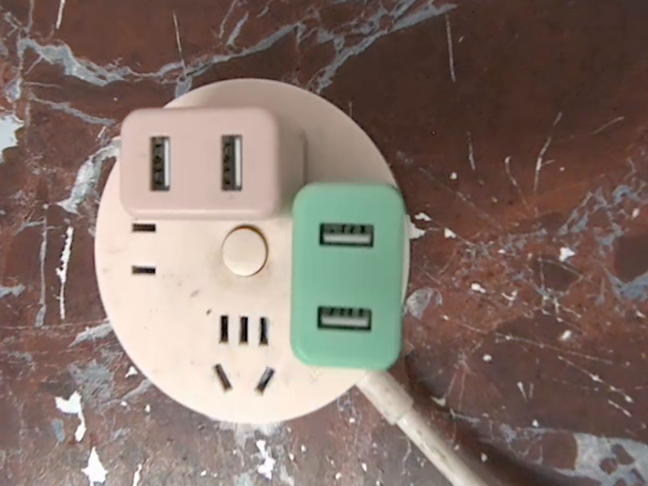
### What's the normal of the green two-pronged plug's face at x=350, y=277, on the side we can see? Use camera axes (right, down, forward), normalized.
[-0.10, 0.08, -0.99]

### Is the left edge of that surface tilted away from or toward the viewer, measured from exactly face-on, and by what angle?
Away by 4 deg

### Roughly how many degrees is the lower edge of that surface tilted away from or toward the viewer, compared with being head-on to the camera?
Away by 7 deg

